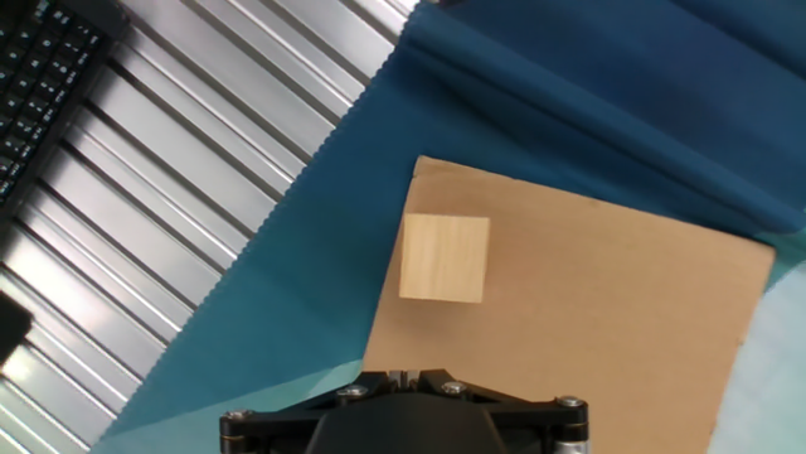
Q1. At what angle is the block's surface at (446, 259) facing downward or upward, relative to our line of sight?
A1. 6 deg down

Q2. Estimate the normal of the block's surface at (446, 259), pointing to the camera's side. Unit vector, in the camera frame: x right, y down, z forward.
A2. (-0.06, 0.05, -1.00)

